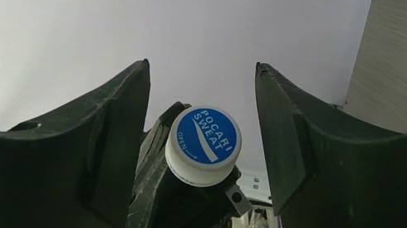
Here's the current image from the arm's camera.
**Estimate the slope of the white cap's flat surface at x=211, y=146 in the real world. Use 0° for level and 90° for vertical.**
88°

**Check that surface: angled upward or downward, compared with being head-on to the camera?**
Up

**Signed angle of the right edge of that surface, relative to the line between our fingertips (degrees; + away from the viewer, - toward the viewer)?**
8

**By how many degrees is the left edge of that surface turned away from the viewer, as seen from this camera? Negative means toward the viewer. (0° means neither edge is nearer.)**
-10

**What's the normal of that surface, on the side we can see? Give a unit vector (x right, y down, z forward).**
[0.14, -0.49, -0.86]

